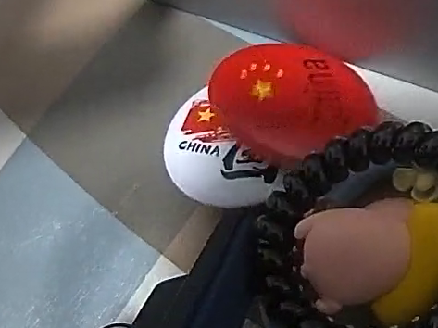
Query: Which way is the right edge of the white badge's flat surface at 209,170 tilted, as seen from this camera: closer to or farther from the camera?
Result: closer to the camera
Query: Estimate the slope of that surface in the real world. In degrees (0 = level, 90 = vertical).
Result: 6°
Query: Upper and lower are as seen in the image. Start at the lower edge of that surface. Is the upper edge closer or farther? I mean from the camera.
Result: farther
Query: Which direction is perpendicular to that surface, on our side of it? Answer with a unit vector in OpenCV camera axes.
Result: (-0.40, -0.44, -0.81)
